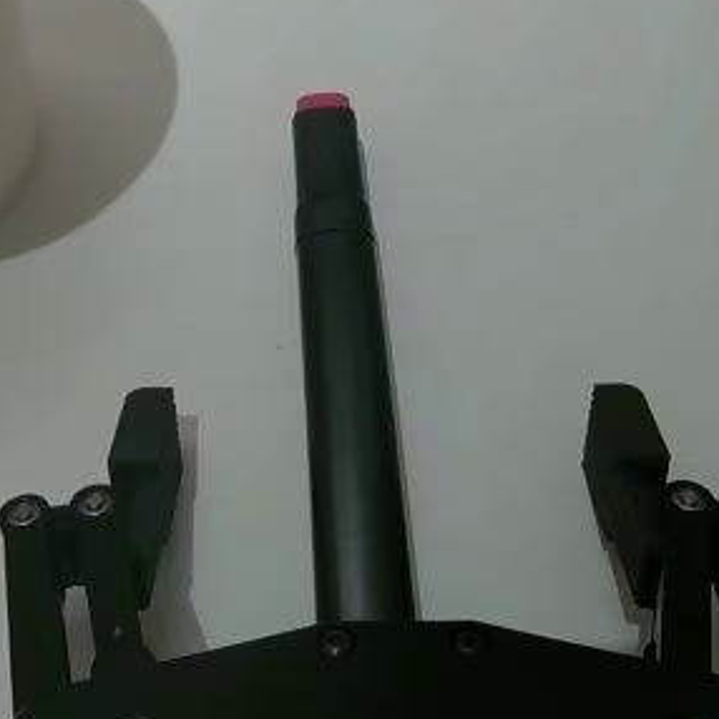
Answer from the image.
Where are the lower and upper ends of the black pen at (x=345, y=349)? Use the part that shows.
(x=367, y=623) and (x=324, y=93)

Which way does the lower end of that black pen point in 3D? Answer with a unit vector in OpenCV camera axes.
x=0.08, y=0.90, z=-0.43

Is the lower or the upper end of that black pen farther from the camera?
the upper end

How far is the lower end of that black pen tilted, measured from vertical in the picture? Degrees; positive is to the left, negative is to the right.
-5

